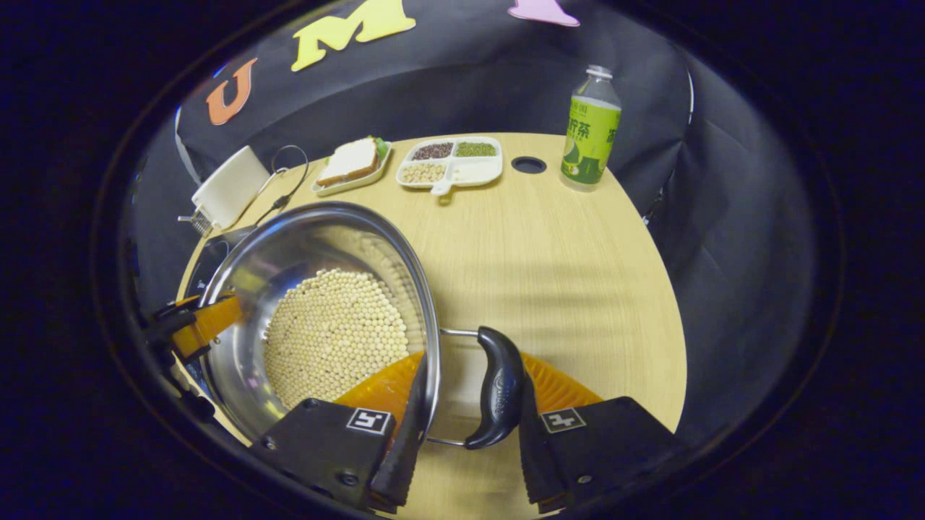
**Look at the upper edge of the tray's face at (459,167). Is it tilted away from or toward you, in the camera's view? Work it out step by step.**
Normal (right, down, forward): (-0.12, -0.54, -0.84)
Result: away

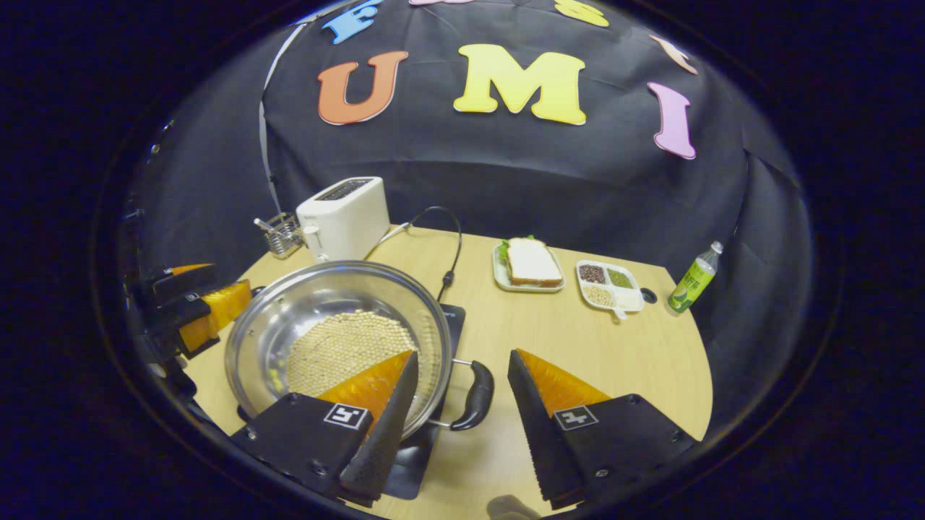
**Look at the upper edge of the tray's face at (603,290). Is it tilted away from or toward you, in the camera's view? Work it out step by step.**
Normal (right, down, forward): (0.02, -0.78, -0.62)
Result: away

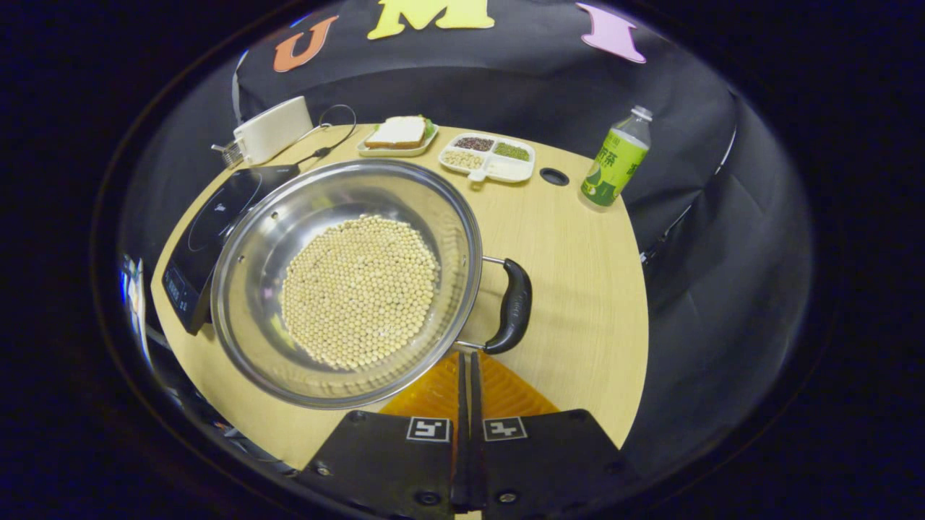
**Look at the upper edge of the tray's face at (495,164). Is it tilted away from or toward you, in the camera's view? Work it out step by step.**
Normal (right, down, forward): (0.04, -0.52, -0.86)
Result: away

